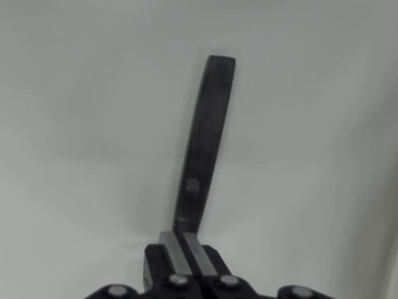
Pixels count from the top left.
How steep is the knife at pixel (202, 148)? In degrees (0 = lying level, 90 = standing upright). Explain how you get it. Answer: Ends: lower (183, 234); upper (222, 56)
Axis, upper to lower (right, down, forward): (-0.19, 0.98, 0.09)
Up: (0.20, 0.15, -0.97)
Result: 1°
